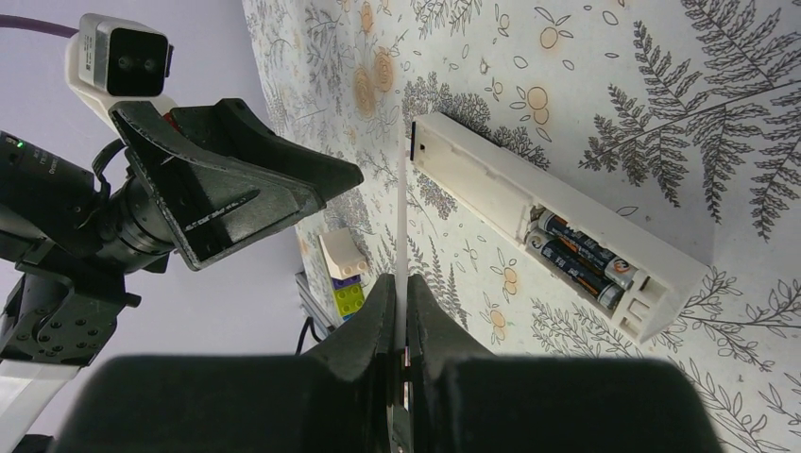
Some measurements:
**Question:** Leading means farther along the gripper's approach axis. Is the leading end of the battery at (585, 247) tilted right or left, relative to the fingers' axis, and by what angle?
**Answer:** 28 deg left

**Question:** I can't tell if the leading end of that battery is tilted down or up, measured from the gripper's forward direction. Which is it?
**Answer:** Down

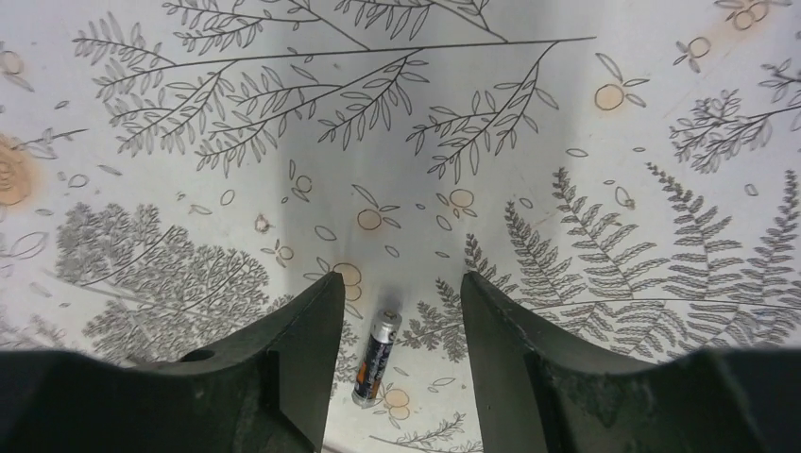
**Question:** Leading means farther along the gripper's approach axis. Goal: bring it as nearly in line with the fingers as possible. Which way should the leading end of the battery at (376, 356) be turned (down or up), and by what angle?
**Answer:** Turn it 52 deg down

